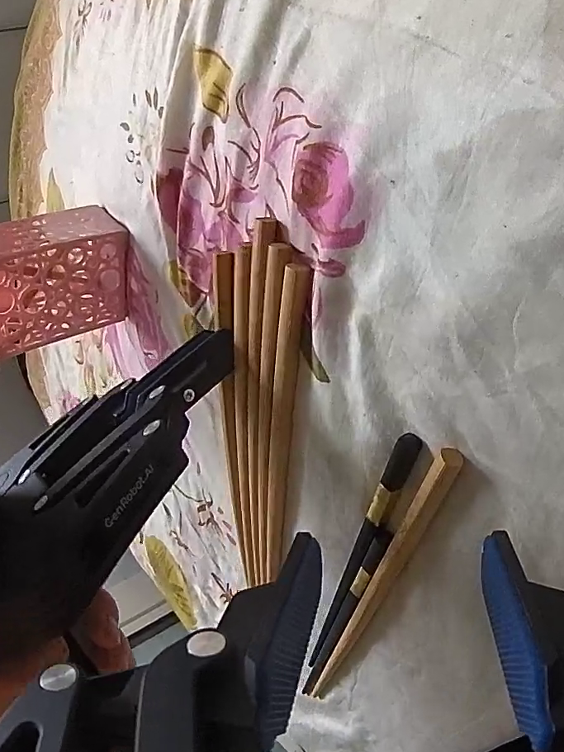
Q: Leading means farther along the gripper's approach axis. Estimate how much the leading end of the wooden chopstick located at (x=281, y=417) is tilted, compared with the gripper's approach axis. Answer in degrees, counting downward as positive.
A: 69
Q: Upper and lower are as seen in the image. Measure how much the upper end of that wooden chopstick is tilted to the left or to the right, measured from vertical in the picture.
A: 5° right.
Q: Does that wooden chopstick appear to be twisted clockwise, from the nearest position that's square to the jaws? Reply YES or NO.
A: YES
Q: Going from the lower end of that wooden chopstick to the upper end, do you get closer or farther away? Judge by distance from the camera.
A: Closer.
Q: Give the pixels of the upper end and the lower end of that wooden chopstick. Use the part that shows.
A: (x=298, y=264) and (x=272, y=571)
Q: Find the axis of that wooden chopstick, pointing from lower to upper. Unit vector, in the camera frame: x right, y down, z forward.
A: [0.07, -0.85, -0.53]
